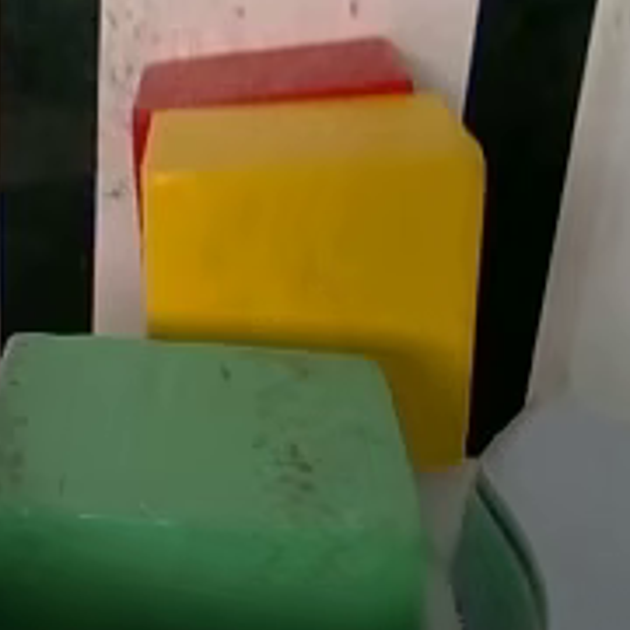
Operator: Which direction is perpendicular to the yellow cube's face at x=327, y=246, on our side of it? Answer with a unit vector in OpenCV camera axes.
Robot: (0.07, 0.22, -0.97)
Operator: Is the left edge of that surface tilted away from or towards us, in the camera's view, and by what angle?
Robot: Towards us by 5°.
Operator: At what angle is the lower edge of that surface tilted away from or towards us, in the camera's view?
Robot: Away from us by 10°.
